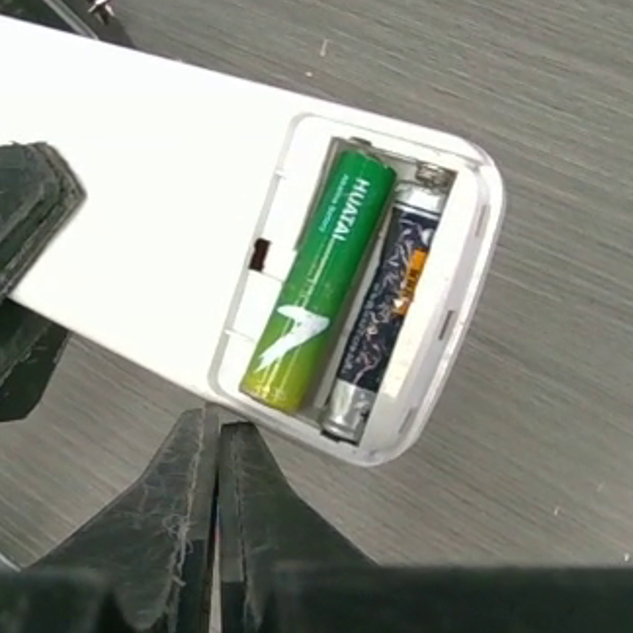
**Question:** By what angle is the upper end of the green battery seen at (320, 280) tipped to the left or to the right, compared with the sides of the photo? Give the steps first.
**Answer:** Ends: upper (372, 150); lower (269, 405)
Result: 22 deg to the right

